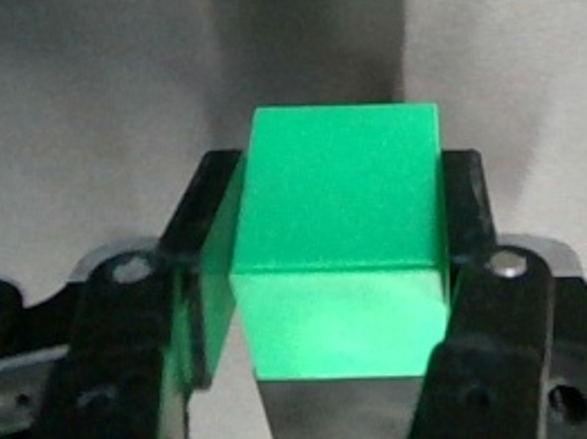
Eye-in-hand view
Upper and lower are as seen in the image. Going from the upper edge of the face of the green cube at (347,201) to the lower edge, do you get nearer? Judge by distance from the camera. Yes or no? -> yes
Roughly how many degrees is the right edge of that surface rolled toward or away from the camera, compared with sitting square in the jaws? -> 1° away from the camera
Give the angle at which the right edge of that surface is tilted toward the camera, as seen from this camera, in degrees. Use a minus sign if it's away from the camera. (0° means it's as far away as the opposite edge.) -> 2
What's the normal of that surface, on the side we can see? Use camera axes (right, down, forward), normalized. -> [-0.07, -0.57, -0.82]
